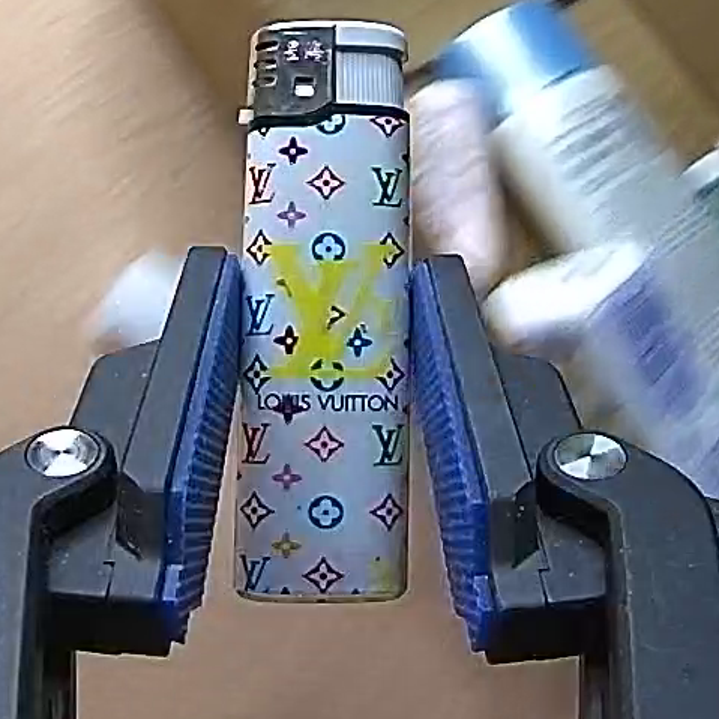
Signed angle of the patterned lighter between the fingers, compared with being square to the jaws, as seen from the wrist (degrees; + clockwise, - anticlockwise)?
1
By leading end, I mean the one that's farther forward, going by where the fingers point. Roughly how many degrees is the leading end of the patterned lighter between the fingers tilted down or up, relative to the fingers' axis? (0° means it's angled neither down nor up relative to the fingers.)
up by 49°
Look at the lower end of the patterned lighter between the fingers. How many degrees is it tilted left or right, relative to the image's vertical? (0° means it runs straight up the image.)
left by 1°
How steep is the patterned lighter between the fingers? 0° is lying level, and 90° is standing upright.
9°
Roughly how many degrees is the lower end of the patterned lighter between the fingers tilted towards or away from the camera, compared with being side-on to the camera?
towards by 9°
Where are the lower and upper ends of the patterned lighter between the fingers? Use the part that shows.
column 320, row 600 and column 328, row 21
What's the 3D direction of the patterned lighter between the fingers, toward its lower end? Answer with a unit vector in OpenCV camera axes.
(0.00, 1.00, -0.09)
